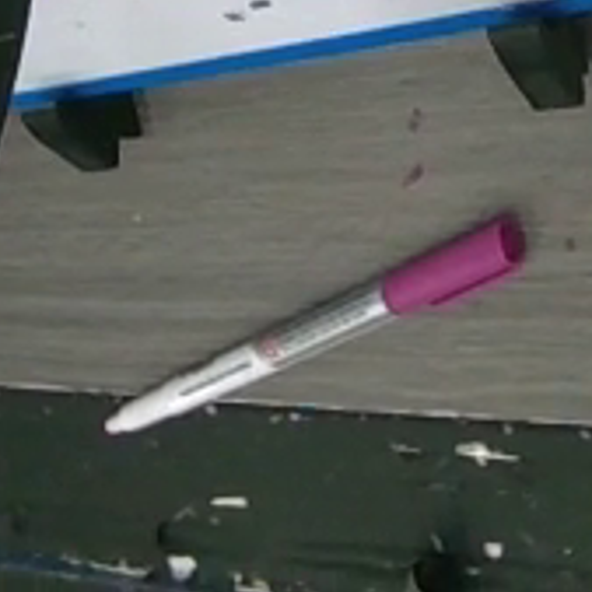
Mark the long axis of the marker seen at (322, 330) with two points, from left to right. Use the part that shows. (106, 428) and (524, 237)
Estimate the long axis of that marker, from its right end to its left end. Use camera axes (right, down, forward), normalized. (-0.68, 0.30, 0.67)
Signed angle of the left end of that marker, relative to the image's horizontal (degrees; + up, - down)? -24
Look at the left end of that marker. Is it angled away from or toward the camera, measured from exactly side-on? Away.
